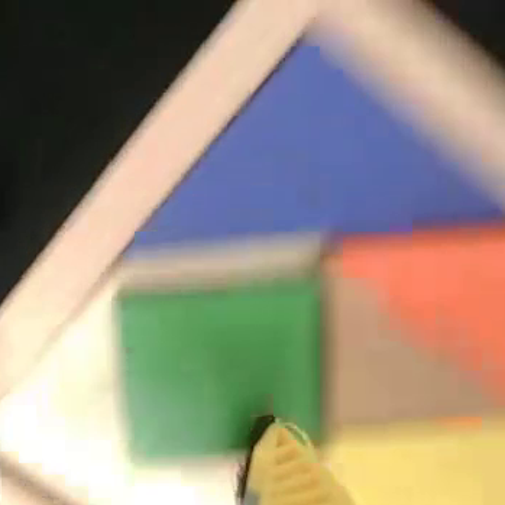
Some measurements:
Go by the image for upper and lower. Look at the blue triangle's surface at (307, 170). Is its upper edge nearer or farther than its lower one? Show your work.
Normal (right, down, forward): (0.24, 0.29, -0.92)
Result: nearer
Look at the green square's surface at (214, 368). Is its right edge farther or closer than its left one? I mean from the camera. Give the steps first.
Normal (right, down, forward): (0.26, 0.24, -0.93)
Result: farther
